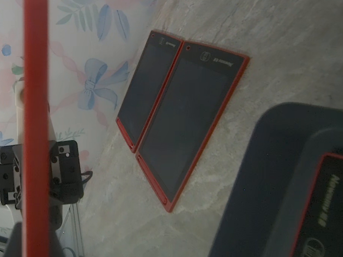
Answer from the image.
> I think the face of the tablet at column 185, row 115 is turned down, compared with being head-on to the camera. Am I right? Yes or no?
No.
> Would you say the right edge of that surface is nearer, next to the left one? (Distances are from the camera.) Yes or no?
Yes.
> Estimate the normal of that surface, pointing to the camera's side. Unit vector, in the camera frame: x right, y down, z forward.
x=-0.82, y=-0.23, z=-0.53
